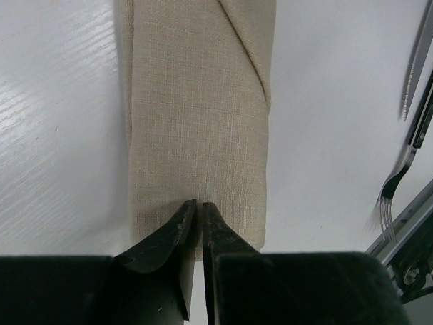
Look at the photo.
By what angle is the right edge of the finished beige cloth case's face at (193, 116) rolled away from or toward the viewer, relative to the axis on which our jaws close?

away by 7°

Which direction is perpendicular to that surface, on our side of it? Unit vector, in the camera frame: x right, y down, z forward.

(0.14, 0.04, -0.99)

